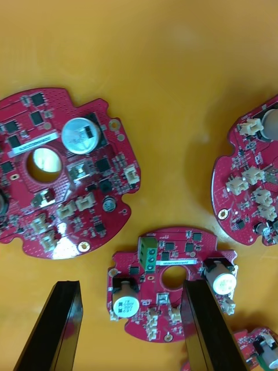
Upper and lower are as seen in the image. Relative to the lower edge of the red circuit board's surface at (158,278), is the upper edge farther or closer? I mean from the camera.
closer
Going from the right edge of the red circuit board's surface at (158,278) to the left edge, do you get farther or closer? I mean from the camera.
closer
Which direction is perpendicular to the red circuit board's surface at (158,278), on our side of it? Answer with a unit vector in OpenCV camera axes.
[0.15, 0.21, -0.97]
